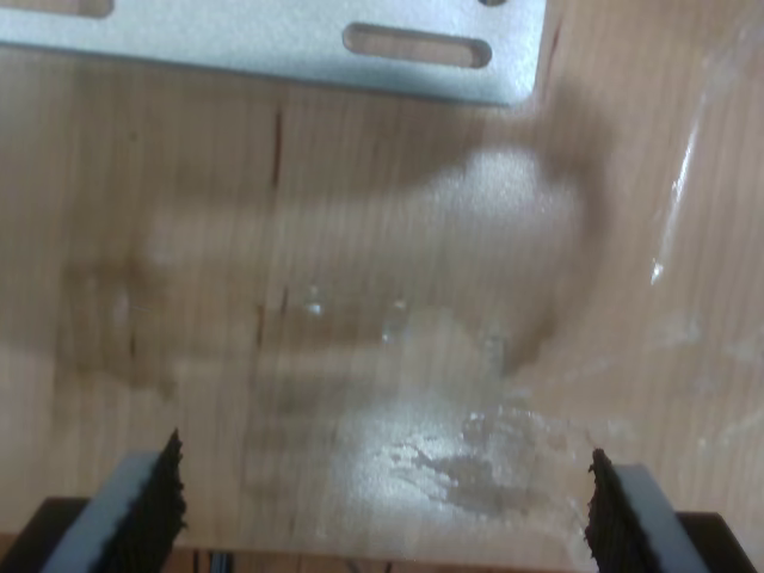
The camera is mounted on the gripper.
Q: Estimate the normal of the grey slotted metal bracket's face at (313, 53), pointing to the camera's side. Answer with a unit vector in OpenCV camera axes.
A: [0.07, 0.27, -0.96]
